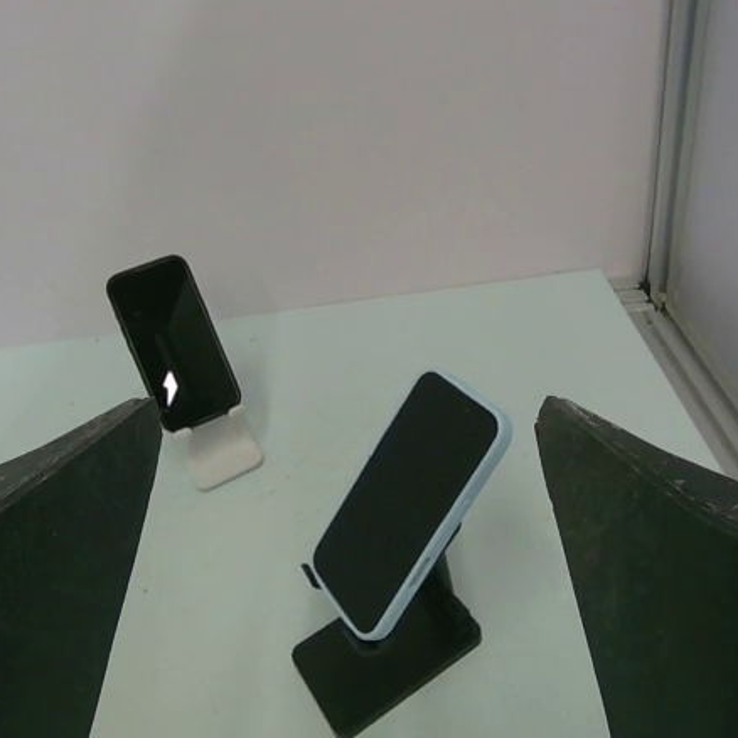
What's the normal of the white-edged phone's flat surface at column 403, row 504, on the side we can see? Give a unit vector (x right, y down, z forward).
x=-0.69, y=-0.25, z=-0.69
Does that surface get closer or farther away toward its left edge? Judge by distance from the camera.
farther away
